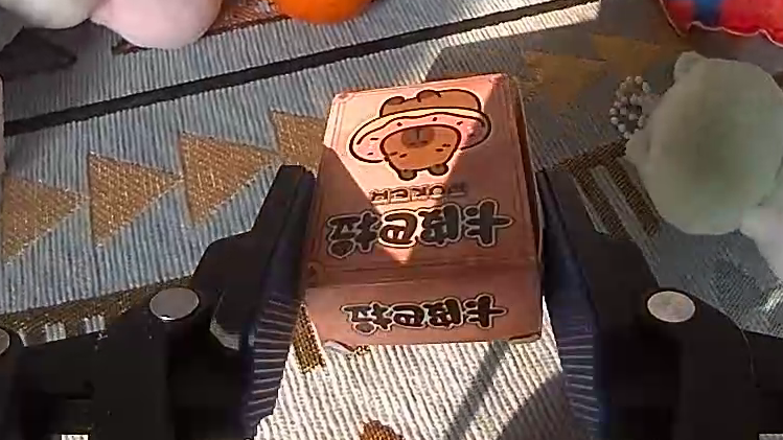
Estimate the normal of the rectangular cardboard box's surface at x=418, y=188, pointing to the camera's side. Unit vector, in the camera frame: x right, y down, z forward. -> x=-0.17, y=-0.64, z=-0.75
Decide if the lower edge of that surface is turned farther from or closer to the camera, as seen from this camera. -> Closer to the camera
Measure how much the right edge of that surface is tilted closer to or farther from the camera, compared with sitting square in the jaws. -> 9 degrees closer to the camera
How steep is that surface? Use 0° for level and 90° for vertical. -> 19 degrees
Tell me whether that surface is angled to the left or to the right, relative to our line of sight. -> To the left
